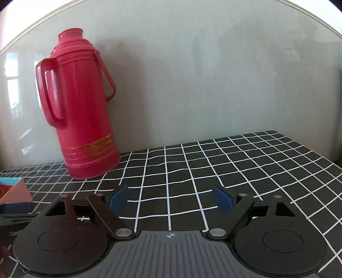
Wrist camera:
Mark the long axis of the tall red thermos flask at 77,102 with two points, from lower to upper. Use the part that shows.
98,175 and 68,29

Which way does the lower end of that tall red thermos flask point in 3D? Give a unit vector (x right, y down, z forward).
x=0.13, y=0.93, z=0.33

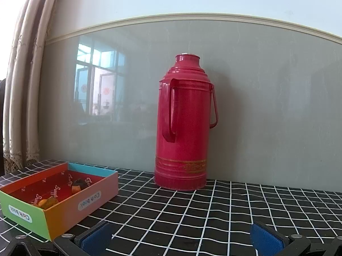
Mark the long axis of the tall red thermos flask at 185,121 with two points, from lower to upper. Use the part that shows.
178,190 and 191,54

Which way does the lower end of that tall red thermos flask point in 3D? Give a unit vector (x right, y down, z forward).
x=-0.08, y=0.99, z=0.09

